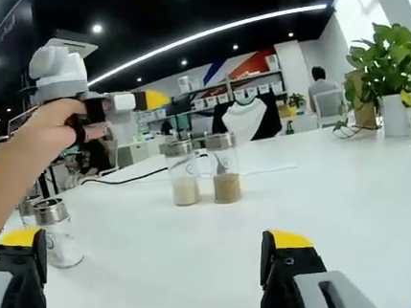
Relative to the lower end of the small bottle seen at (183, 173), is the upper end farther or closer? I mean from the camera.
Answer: Closer
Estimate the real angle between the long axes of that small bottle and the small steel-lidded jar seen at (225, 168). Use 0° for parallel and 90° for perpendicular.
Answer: 0°
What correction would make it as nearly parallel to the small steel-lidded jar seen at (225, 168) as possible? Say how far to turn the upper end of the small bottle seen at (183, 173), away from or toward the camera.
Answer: 0°
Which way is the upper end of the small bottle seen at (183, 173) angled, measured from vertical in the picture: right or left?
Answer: Left
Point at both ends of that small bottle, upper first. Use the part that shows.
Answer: (177, 141) and (188, 205)
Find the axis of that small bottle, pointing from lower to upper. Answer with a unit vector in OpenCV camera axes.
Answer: [-0.16, -0.98, -0.15]
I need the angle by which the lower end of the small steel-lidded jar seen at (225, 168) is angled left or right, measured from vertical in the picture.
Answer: Right by 7°
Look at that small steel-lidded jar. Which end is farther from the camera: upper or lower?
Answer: The lower end
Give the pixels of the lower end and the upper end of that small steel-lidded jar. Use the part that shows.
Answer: (229, 202) and (220, 133)
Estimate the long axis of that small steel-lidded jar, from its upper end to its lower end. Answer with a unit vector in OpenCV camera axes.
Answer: [0.16, 0.98, 0.15]
